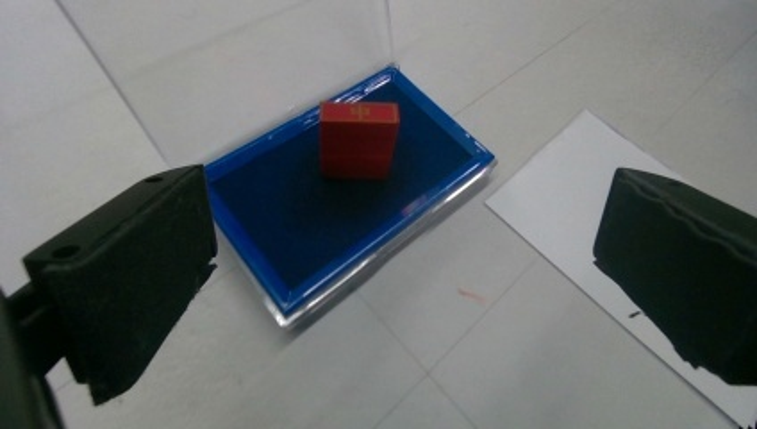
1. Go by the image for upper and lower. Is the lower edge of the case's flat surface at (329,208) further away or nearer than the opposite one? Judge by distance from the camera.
Nearer
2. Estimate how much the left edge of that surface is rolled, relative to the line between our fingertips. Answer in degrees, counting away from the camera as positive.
-6
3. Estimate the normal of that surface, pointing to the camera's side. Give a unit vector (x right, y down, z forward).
x=0.10, y=-0.47, z=-0.88
